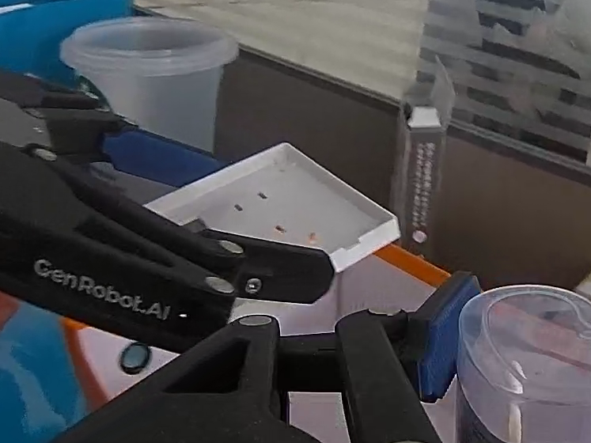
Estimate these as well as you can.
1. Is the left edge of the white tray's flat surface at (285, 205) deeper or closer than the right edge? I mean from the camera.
Deeper
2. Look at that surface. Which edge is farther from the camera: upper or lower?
Upper
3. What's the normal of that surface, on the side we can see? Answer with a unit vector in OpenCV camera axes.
x=-0.19, y=-0.78, z=-0.59
